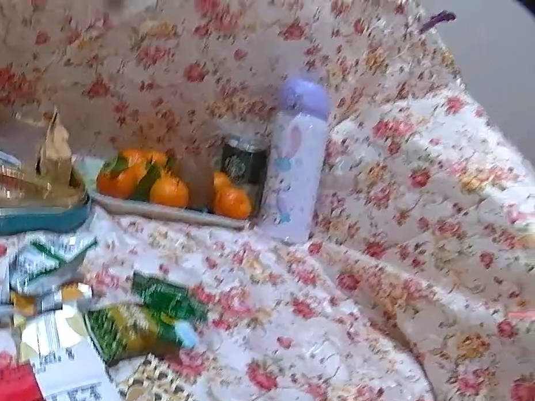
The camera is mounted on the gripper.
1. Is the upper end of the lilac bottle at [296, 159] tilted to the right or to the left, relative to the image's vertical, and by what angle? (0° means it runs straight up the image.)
right by 9°
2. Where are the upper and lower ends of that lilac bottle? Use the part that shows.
[307, 79] and [281, 240]
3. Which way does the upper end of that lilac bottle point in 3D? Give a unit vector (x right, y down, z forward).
x=0.22, y=-0.97, z=-0.07
